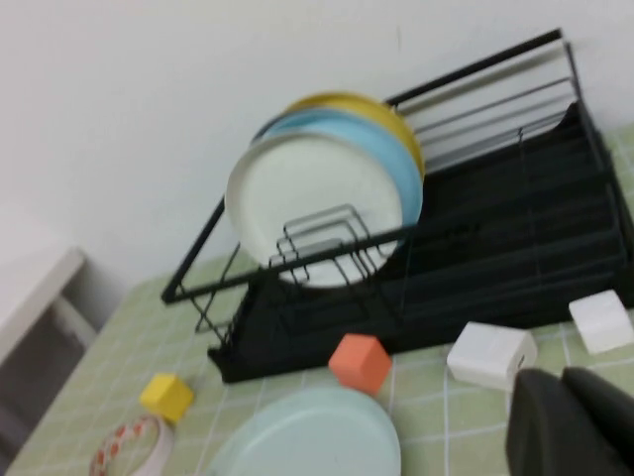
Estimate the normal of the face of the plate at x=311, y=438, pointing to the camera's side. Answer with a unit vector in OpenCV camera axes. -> [-0.46, -0.72, -0.51]
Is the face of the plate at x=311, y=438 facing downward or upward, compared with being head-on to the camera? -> Up
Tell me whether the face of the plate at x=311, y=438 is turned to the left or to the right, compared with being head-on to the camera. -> Left
